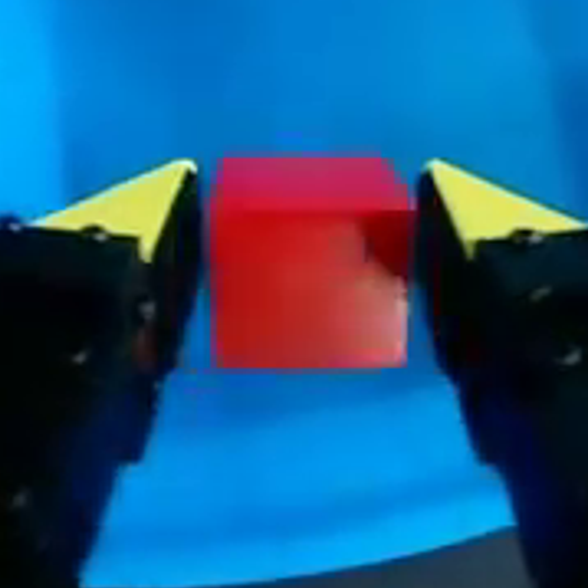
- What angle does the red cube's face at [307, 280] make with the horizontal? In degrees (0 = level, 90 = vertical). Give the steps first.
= Normal (right, down, forward): x=0.07, y=0.38, z=-0.92
Up: x=0.09, y=0.09, z=-0.99
Result: 17°
